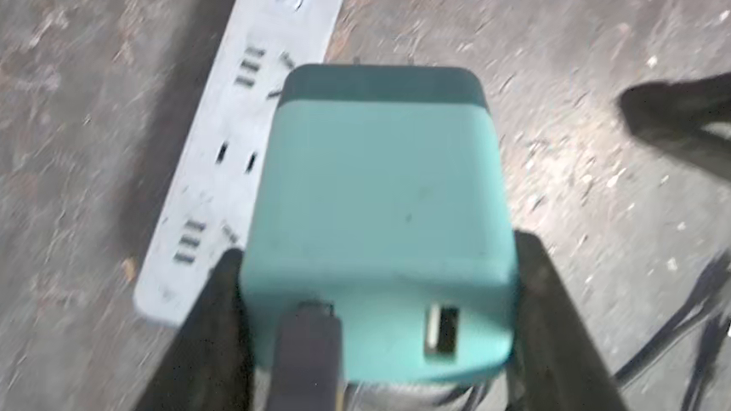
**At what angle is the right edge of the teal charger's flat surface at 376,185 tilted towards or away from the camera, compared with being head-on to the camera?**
towards by 1 deg

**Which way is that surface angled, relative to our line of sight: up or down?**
up

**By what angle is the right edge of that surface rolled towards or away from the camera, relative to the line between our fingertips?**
towards by 1 deg

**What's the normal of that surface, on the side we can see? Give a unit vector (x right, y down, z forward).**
(-0.02, -0.64, -0.77)

